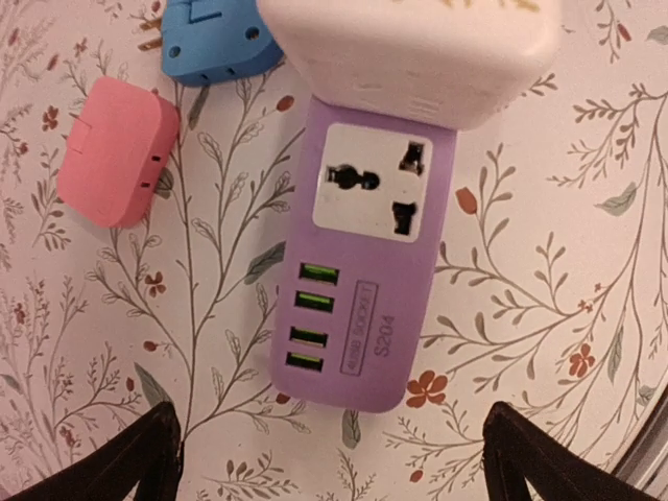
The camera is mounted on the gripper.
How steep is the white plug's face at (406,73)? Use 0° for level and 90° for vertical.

89°

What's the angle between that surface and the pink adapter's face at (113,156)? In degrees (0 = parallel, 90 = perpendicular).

89°

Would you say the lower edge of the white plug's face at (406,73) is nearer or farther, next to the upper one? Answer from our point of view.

farther

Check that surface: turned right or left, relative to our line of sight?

left

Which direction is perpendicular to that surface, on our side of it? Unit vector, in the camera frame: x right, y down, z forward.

x=-0.20, y=0.97, z=0.14

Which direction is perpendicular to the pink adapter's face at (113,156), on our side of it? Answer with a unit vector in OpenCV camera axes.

x=-0.11, y=0.10, z=-0.99

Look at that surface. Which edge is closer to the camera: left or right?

right

